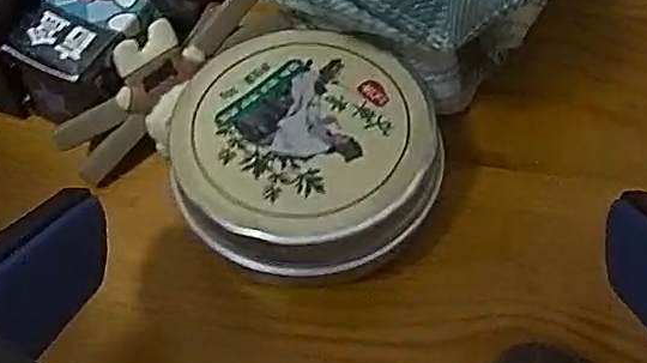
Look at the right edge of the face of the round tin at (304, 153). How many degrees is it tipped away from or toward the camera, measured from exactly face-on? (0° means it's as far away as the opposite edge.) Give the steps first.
Normal (right, down, forward): [-0.06, -0.55, -0.83]
Result: 5 degrees toward
